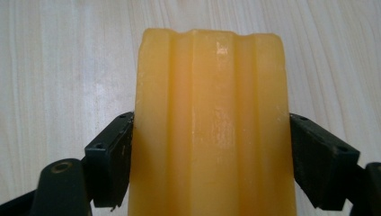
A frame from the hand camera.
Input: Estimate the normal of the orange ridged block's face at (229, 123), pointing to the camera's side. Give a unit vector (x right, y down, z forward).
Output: (0.08, -0.18, -0.98)
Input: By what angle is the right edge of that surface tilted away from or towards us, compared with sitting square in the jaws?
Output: 4° away from us
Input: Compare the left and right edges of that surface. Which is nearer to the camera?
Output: The left edge
